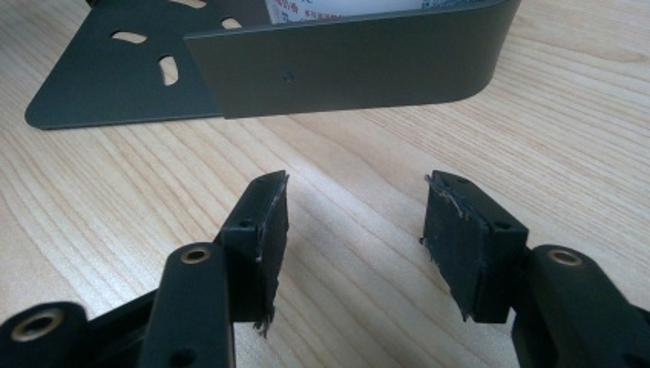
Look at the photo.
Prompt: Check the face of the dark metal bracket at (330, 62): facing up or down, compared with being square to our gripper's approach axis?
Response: down

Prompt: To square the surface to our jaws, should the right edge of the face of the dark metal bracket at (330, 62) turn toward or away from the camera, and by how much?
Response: turn it 2 deg toward the camera

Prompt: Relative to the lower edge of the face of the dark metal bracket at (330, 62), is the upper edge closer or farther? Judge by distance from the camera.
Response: closer

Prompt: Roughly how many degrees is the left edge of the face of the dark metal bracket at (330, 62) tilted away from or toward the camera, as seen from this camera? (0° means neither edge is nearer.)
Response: 3 deg toward

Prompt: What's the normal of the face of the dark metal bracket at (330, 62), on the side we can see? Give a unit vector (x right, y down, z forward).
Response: (0.03, 0.86, -0.51)

